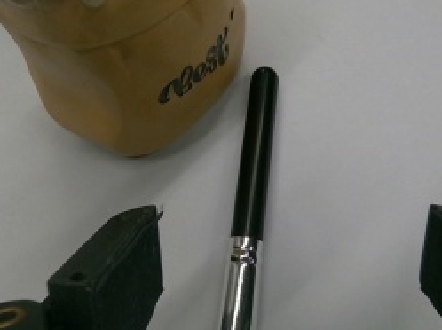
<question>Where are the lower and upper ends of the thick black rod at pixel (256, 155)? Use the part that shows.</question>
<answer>(246, 237) and (266, 68)</answer>
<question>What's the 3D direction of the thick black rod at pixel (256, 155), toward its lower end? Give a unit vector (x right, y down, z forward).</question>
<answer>(-0.14, 0.90, -0.41)</answer>
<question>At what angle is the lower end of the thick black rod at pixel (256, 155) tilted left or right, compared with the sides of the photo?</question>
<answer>7 deg left.</answer>
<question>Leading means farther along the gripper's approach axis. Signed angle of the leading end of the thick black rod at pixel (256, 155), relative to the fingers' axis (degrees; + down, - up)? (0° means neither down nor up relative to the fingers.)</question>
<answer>-54</answer>
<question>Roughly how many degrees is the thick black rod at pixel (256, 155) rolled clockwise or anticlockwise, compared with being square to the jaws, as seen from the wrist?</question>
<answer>8 deg clockwise.</answer>
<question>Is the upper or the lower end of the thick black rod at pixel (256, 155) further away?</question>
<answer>Upper.</answer>
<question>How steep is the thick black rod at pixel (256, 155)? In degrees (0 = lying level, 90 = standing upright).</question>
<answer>1 deg.</answer>
